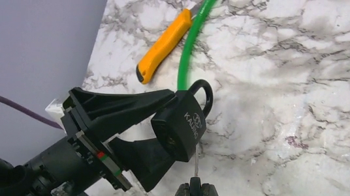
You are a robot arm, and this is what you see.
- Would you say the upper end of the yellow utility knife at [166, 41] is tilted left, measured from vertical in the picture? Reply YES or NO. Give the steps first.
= Ends: upper [199, 2]; lower [136, 78]
Result: NO
